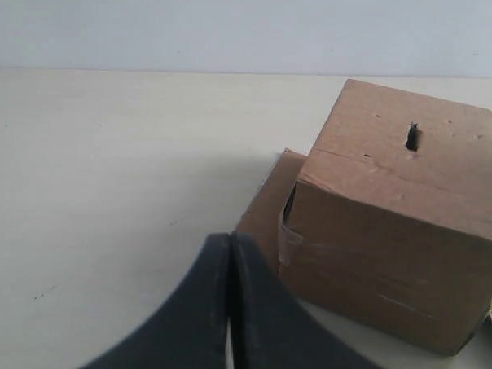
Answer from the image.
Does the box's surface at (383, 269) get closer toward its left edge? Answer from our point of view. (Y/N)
N
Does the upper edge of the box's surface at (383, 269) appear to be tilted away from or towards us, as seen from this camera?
towards
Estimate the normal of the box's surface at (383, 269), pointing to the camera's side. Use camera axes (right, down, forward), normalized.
[-0.35, 0.57, -0.75]
